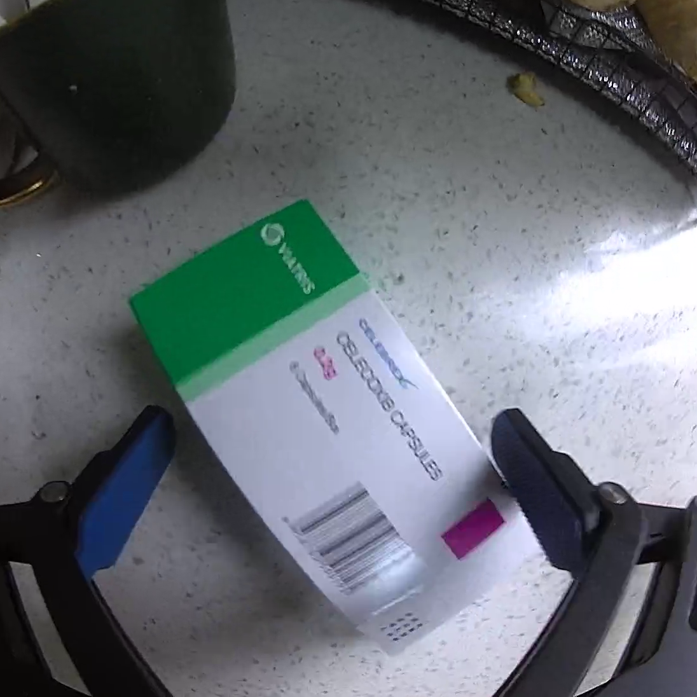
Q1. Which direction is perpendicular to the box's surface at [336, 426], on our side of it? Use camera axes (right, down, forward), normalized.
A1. (0.11, -0.11, -0.99)

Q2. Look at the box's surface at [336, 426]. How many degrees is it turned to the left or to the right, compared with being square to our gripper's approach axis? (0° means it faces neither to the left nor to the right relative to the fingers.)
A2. 3 deg right.

